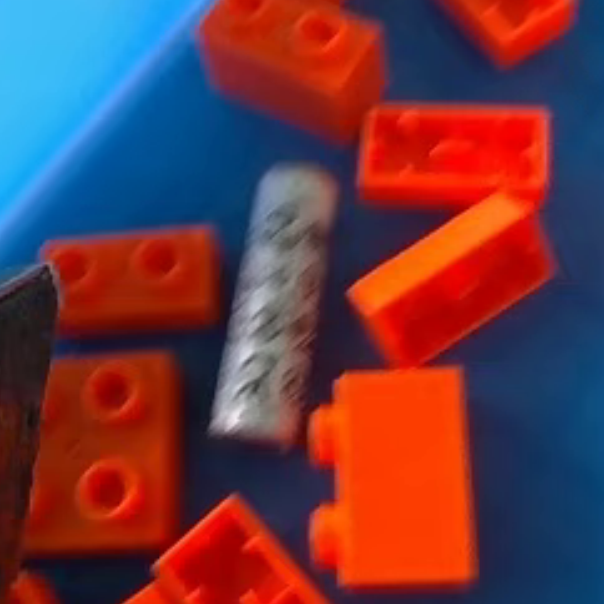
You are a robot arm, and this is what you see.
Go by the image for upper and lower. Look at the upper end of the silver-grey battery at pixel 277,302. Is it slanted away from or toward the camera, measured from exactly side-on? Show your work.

Ends: upper 302,163; lower 252,442
Axis, lower to upper (right, down, forward): x=0.16, y=-0.93, z=0.33
Result: Away.

